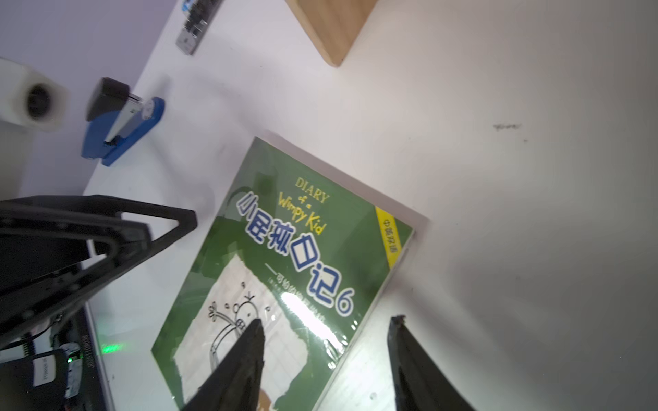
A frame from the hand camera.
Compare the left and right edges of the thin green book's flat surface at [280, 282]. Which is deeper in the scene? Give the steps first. Normal (right, down, forward): x=-0.46, y=-0.18, z=-0.87
Result: The left edge
